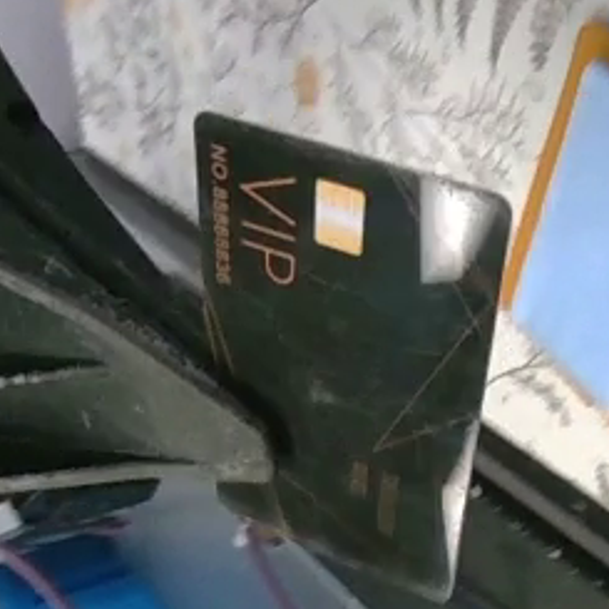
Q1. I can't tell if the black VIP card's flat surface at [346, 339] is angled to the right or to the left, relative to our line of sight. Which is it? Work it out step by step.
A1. Normal (right, down, forward): [-0.59, 0.39, -0.71]
Result: Left.

